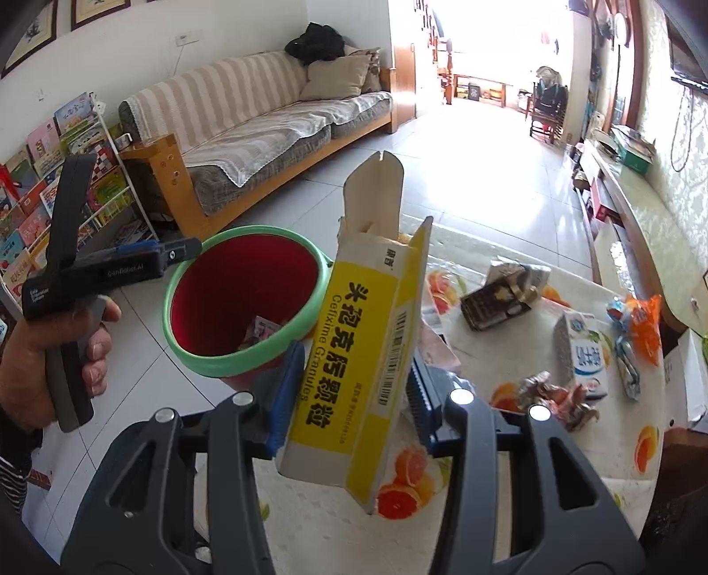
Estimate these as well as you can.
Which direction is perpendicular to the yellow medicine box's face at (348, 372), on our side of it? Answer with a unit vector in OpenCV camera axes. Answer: x=0.05, y=-0.23, z=-0.97
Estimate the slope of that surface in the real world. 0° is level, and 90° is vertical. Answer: 28°.
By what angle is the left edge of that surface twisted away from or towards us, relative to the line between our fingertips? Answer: Towards by 2°.
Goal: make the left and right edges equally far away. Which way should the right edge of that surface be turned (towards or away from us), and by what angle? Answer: Turn it towards us by 1°.
